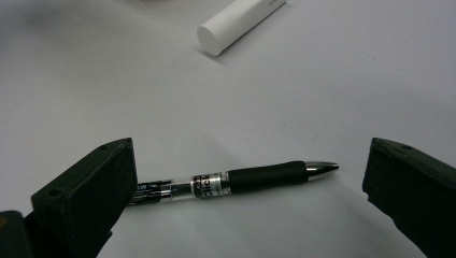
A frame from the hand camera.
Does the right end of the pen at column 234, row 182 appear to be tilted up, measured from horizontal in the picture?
yep

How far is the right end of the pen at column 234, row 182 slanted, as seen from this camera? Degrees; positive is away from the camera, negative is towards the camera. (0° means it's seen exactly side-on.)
-6

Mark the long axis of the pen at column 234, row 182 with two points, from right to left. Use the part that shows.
column 338, row 166 and column 130, row 197

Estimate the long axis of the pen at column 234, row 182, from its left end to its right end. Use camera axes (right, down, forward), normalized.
(0.98, -0.16, -0.08)

